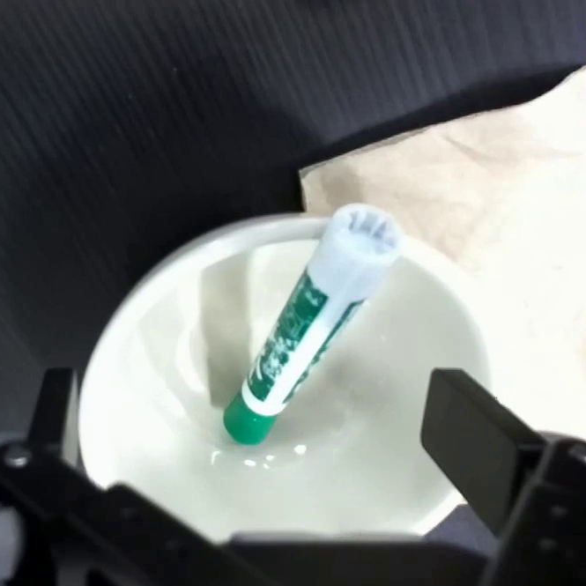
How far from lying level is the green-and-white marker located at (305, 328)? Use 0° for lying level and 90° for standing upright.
32 deg.
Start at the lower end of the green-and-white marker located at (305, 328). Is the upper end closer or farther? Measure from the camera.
Closer.
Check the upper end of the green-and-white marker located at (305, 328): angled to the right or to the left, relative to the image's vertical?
To the right.
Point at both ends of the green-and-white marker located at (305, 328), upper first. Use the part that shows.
(379, 210) and (236, 440)
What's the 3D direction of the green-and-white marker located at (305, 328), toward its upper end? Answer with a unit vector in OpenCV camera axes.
[0.30, -0.57, -0.77]
